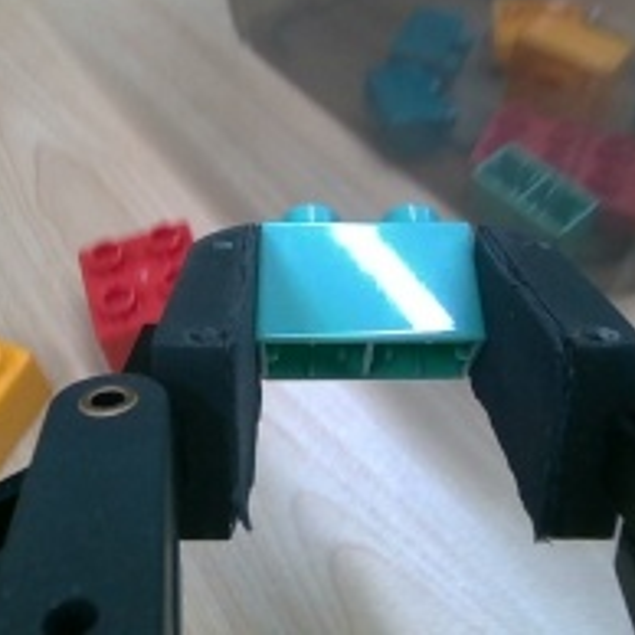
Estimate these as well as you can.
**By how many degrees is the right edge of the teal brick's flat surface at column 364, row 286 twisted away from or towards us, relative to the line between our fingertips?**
Towards us by 1 degree.

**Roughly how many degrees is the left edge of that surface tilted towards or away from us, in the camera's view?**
Towards us by 4 degrees.

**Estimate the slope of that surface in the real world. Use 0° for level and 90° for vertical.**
5 degrees.

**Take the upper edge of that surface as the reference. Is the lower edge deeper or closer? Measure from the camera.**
Closer.

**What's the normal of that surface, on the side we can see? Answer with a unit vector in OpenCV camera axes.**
[0.00, -0.51, -0.86]

